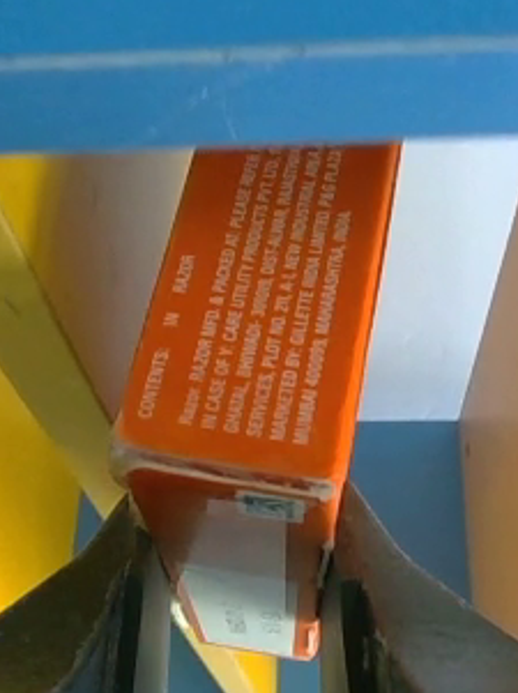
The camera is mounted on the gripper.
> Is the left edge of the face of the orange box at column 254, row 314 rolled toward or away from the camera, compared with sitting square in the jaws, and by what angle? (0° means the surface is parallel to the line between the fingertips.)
5° away
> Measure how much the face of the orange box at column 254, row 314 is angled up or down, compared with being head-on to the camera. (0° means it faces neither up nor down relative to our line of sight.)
28° up
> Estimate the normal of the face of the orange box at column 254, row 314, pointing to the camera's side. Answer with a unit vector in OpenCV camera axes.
(-0.09, -0.43, -0.90)
